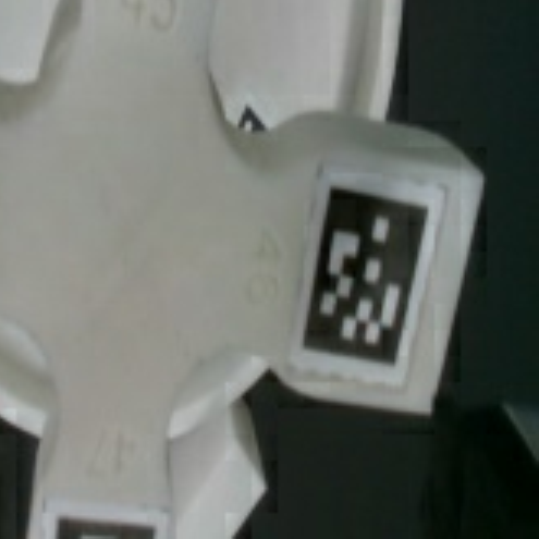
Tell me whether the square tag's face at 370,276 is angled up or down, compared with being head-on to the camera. Down
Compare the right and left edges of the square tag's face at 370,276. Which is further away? Right
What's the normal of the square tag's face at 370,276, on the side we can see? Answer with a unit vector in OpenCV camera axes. x=0.27, y=0.44, z=-0.85
